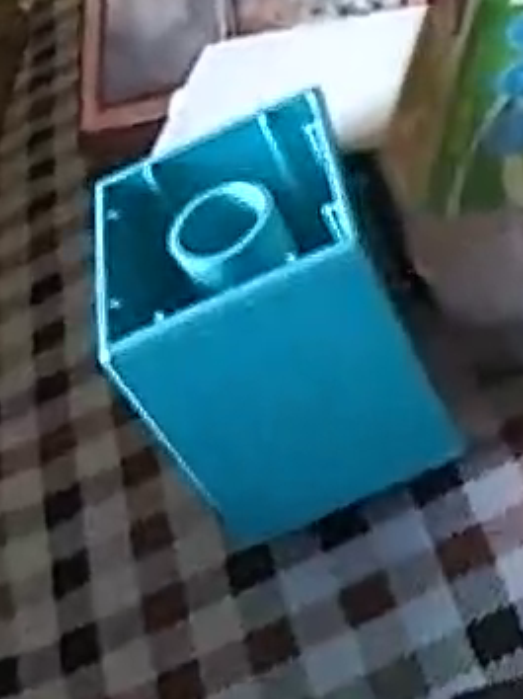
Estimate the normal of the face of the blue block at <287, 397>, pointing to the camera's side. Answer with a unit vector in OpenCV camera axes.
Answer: (0.12, 0.68, -0.73)
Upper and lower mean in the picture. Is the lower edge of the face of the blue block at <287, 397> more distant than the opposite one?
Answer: Yes
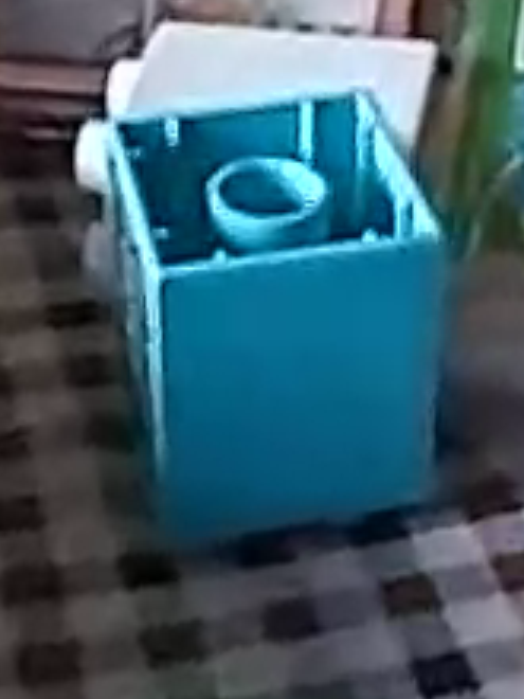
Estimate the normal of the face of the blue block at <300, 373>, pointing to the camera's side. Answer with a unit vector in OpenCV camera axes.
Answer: (0.22, 0.60, -0.77)
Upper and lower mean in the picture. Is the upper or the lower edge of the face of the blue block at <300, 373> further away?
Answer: The lower edge
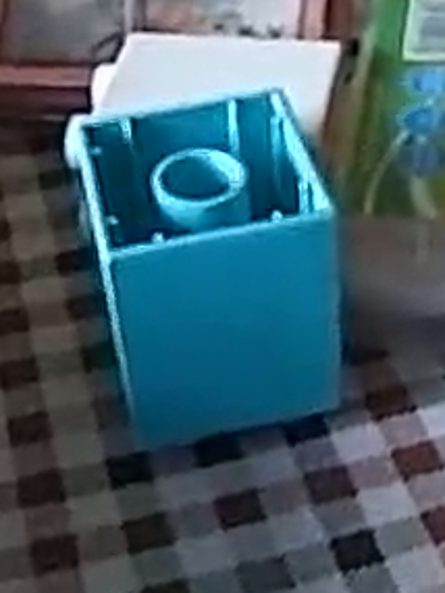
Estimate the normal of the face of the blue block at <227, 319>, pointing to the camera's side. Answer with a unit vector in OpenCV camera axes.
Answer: (0.22, 0.64, -0.74)
